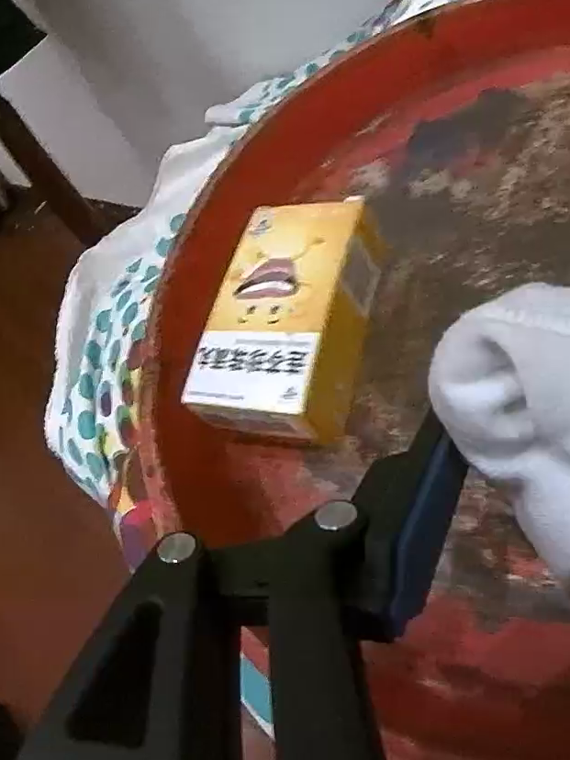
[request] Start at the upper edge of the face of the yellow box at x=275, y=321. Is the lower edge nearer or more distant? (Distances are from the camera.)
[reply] nearer
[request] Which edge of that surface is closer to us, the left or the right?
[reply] right
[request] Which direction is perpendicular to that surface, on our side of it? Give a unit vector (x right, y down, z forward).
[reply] [-0.47, -0.44, -0.77]
